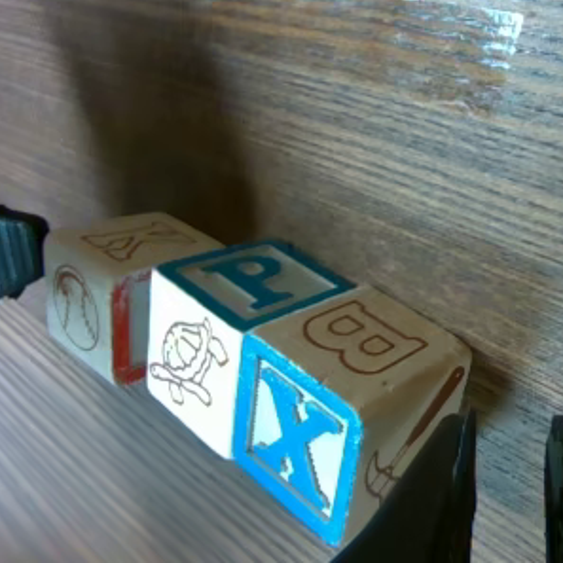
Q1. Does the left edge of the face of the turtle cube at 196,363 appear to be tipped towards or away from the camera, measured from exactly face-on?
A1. Away.

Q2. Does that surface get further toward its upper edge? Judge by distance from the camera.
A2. Nope.

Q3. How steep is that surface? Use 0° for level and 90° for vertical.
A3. 1°.

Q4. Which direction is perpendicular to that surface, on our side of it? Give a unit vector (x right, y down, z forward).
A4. (-0.77, 0.23, -0.59)

